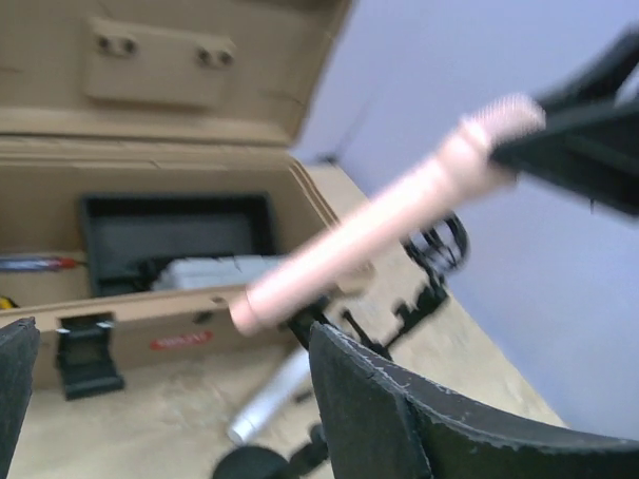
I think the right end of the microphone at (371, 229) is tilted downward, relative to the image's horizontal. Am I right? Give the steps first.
Ends: right (542, 108); left (235, 326)
Result: no
